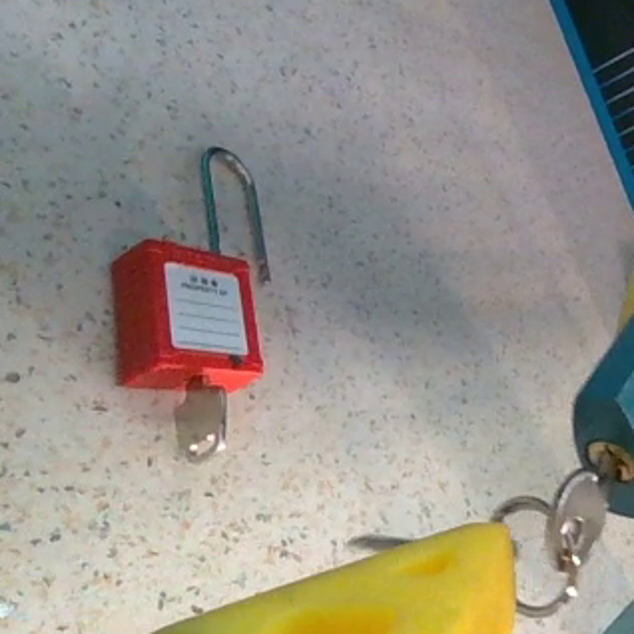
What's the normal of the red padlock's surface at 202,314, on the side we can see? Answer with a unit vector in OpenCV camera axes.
[0.64, -0.38, -0.67]
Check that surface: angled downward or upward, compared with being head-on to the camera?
upward
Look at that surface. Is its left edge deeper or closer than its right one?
closer
